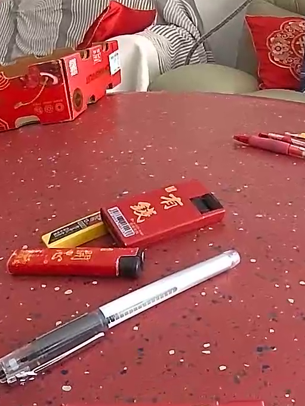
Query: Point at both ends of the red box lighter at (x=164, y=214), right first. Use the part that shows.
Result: (x=222, y=198) and (x=106, y=231)
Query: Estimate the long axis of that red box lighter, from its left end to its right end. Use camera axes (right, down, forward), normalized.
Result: [0.89, -0.25, 0.37]
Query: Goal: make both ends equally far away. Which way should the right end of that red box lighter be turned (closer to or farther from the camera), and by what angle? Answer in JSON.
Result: {"turn": "closer", "degrees": 24}
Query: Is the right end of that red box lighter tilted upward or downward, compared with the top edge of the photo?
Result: up
